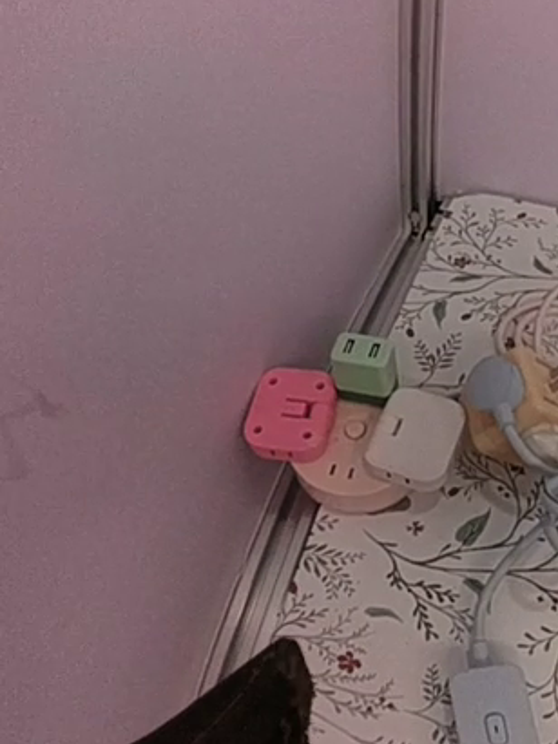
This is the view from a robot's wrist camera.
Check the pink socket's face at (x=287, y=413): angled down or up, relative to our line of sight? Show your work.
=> Normal (right, down, forward): [-0.17, -0.58, -0.80]
Result: Up.
